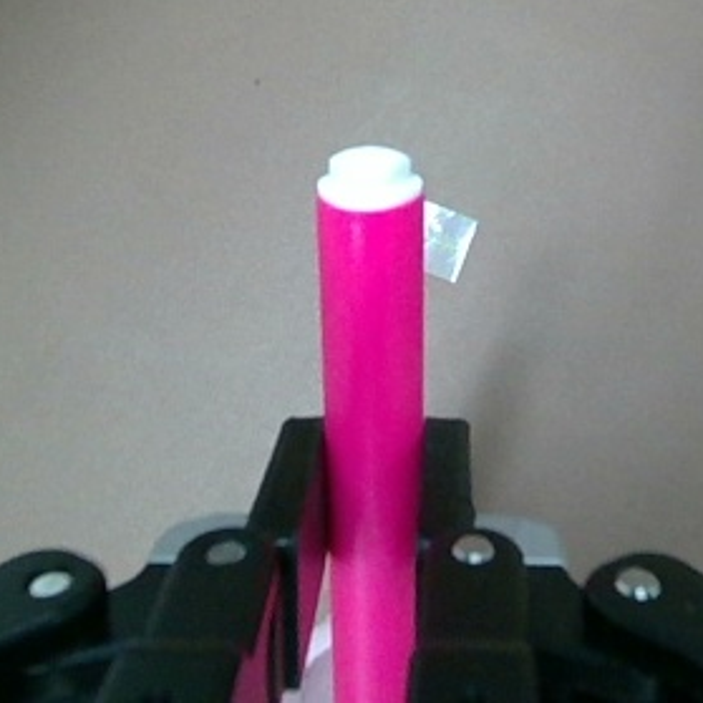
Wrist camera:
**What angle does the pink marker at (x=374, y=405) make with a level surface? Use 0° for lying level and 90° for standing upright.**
34°

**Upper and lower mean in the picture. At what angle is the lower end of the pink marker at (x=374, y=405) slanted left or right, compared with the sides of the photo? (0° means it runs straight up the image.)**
0°

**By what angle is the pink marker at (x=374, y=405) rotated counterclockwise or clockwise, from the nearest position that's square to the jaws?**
clockwise by 3°

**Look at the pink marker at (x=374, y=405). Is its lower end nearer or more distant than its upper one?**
more distant

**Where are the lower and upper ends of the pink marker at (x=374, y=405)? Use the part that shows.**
(x=371, y=702) and (x=376, y=147)

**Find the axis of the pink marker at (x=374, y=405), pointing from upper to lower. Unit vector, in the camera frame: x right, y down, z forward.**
[0.01, 0.87, 0.50]

